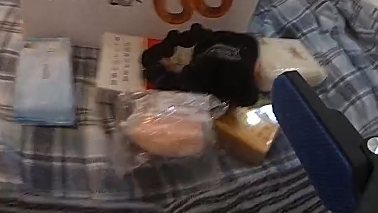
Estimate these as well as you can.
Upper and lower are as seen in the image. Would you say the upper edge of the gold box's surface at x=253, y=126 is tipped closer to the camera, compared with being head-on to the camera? No.
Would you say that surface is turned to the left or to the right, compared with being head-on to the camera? Right.
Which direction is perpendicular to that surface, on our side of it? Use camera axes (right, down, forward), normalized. x=0.23, y=-0.57, z=-0.79
